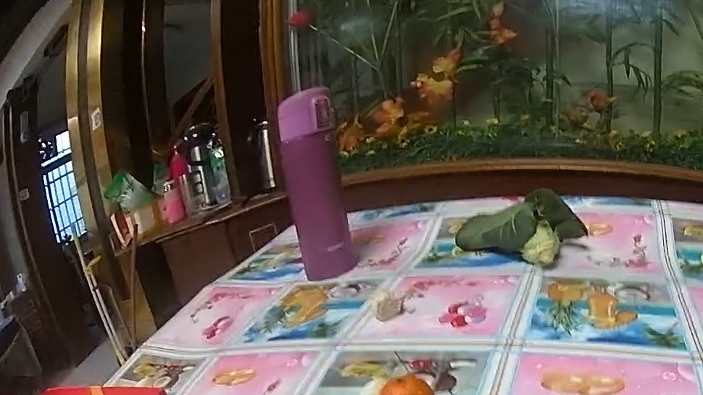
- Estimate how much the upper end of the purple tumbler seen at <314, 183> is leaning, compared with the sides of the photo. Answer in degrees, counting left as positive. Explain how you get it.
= Ends: upper <302, 90>; lower <332, 277>
Result: 9
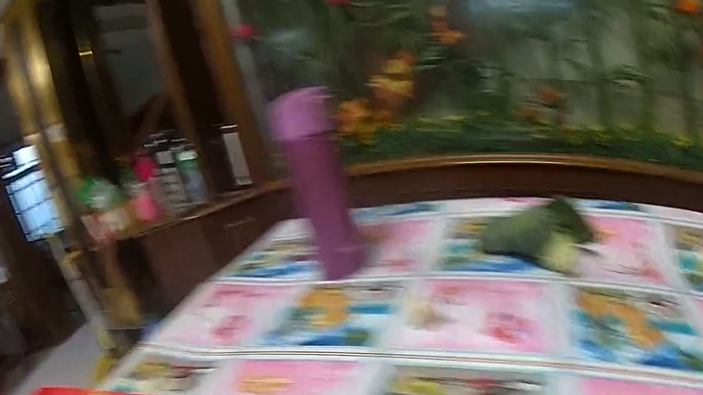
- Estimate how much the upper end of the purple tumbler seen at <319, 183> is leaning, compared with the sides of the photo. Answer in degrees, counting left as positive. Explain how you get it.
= Ends: upper <291, 91>; lower <347, 277>
Result: 17
